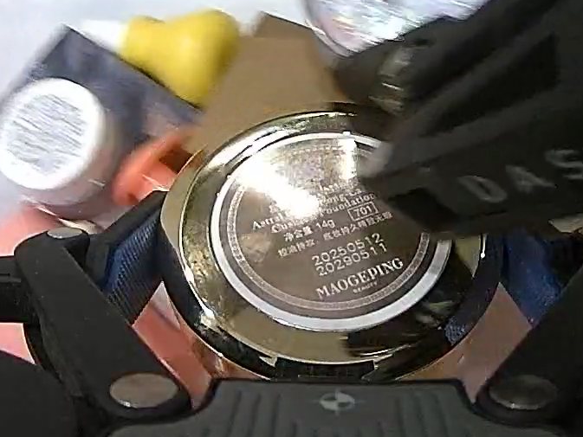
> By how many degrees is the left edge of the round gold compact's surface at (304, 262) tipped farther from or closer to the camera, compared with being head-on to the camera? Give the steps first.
Normal (right, down, forward): x=-0.07, y=-0.47, z=-0.88
Result: 3° farther from the camera.
